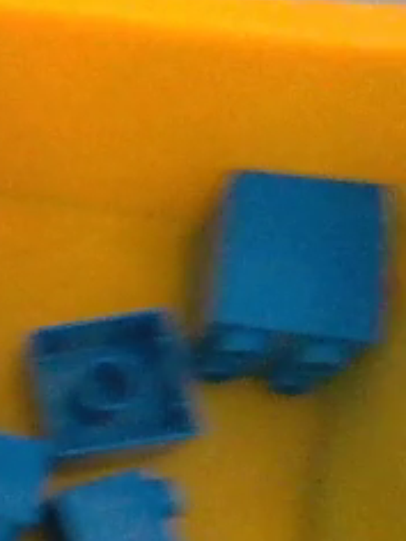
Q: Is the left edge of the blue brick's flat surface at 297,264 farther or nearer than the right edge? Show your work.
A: Normal (right, down, forward): (0.24, -0.37, -0.90)
Result: nearer
